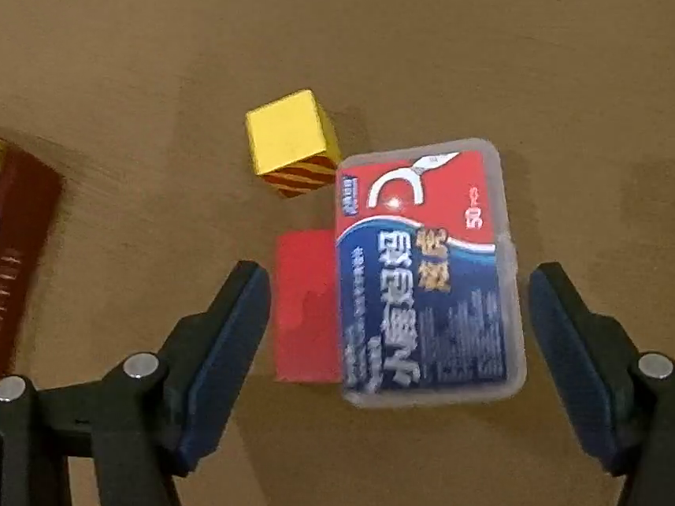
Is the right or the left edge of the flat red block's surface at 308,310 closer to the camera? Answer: right
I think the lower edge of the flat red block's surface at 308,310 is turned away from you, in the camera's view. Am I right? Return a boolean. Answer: false
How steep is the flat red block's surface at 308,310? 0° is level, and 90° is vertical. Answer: 5 degrees
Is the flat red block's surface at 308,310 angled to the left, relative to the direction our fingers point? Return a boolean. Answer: true
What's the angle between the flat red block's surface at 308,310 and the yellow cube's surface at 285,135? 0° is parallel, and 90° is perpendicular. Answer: 4 degrees
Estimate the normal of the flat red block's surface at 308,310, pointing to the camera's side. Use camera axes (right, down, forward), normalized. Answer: [-0.36, -0.25, -0.90]
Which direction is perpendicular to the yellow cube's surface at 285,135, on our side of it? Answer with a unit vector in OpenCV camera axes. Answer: [-0.32, -0.20, -0.92]
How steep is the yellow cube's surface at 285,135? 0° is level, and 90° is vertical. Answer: 2 degrees
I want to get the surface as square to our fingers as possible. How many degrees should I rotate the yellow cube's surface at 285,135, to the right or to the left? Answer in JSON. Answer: {"turn": "right", "degrees": 15}
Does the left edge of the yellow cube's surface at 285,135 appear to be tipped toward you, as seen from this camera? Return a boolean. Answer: false
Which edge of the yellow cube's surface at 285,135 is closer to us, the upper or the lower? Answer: lower
